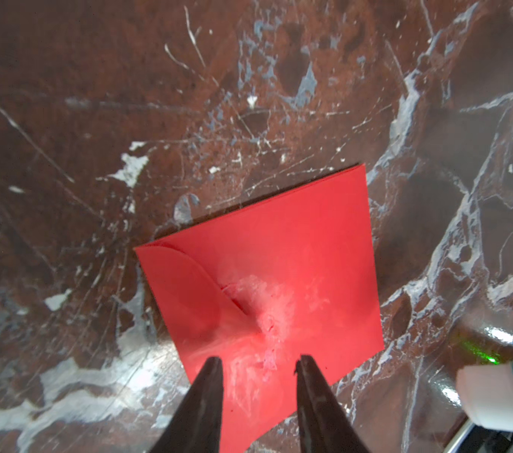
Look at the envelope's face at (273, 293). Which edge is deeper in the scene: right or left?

Right

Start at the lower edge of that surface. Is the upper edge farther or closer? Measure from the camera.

Closer

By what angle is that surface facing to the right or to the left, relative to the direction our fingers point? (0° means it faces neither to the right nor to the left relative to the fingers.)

25 deg right

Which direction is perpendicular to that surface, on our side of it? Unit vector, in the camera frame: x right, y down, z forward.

(0.40, 0.17, -0.90)

